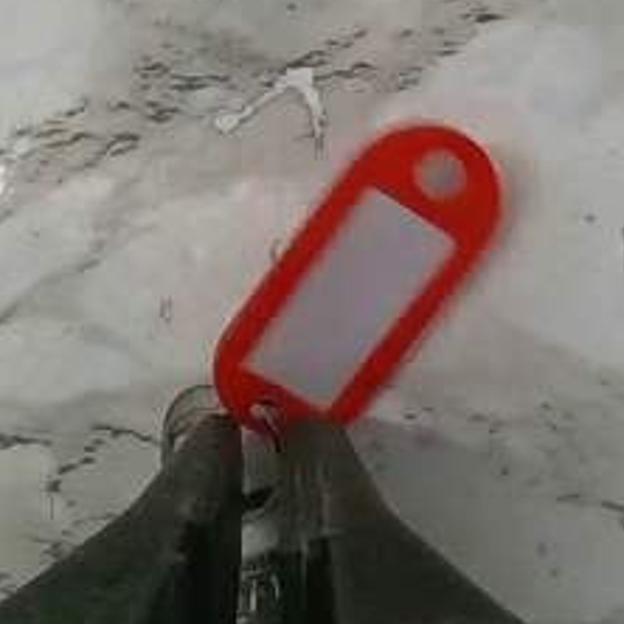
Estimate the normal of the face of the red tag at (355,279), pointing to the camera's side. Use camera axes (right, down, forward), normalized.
[-0.19, 0.01, -0.98]
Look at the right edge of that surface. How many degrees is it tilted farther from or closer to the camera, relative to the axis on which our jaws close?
12 degrees closer
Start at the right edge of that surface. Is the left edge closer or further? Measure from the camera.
further
